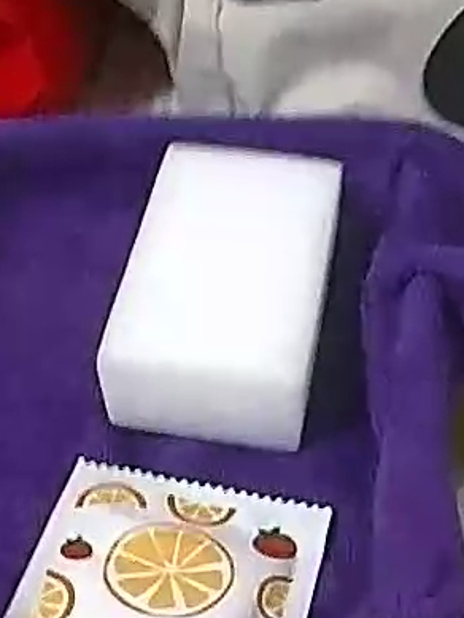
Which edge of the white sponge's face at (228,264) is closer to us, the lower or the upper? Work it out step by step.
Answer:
Normal (right, down, forward): [-0.05, -0.63, -0.77]
Result: lower
